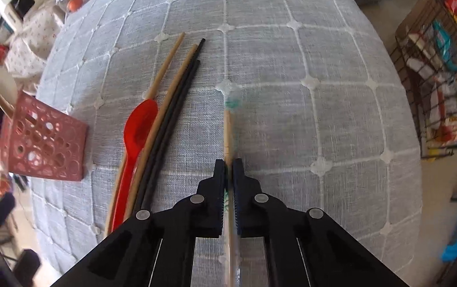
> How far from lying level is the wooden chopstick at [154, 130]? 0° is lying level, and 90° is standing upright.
3°.
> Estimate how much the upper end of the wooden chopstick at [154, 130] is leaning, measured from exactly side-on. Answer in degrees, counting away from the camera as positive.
5
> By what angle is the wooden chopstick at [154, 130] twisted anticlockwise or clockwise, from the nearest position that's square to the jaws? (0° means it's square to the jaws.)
21° clockwise.
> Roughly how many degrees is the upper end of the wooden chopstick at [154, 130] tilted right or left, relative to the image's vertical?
22° right.
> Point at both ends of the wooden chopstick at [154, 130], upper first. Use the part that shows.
[195, 44] and [125, 221]
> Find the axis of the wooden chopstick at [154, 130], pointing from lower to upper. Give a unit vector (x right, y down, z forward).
[0.31, -0.94, 0.14]
